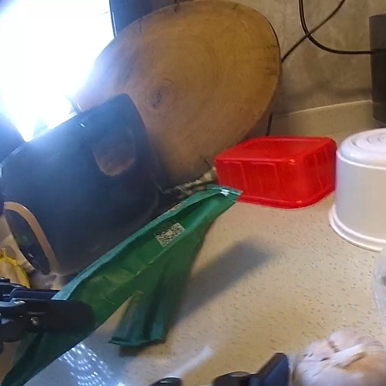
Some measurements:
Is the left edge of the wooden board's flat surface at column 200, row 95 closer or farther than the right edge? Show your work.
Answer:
Normal (right, down, forward): (-0.33, 0.08, -0.94)
Result: farther
